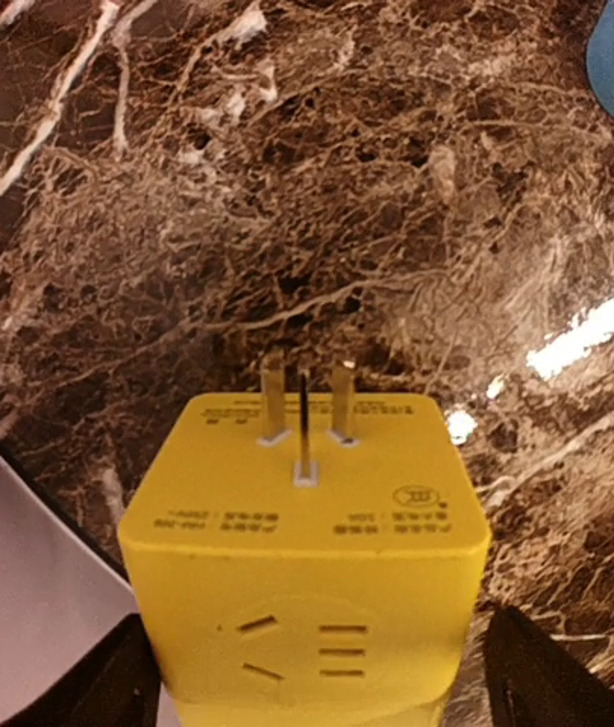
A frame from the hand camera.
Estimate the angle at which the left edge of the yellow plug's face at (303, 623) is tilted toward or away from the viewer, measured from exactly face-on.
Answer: 4° away
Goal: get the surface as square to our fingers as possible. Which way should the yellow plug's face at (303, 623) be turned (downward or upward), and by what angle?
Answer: turn it 5° down
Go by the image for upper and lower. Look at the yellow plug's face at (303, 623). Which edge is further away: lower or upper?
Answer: lower
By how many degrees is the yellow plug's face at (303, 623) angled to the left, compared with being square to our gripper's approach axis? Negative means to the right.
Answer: 1
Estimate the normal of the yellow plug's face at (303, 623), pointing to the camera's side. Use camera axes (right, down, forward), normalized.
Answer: [-0.04, 0.32, -0.95]
